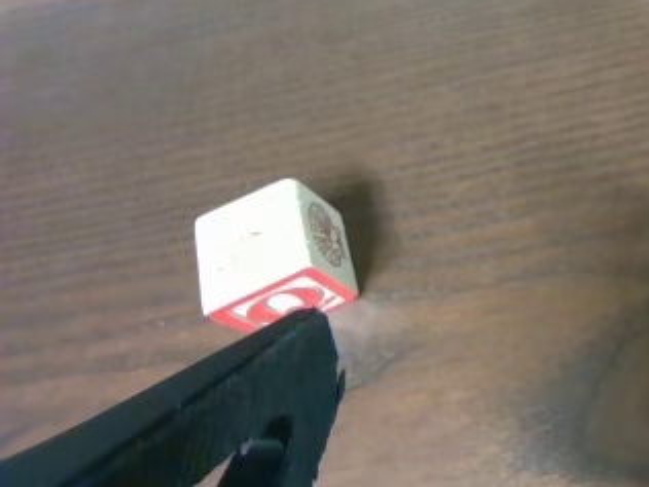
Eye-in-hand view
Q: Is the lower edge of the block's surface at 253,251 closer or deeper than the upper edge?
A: Closer.
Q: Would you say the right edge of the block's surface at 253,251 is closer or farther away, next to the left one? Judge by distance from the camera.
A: Closer.
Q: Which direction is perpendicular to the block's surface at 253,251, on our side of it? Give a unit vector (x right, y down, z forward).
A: (-0.45, -0.36, -0.82)
